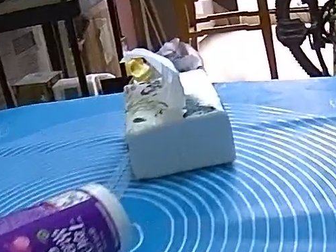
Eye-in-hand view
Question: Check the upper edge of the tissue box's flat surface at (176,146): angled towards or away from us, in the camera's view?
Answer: Towards us.

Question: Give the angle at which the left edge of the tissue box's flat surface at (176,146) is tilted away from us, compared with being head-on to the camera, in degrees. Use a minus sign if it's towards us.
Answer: -5

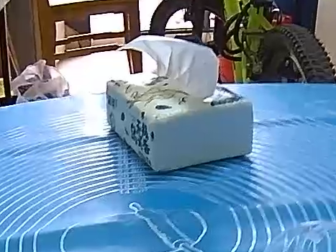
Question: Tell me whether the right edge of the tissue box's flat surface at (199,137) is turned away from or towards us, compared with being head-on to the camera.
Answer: Away from us.

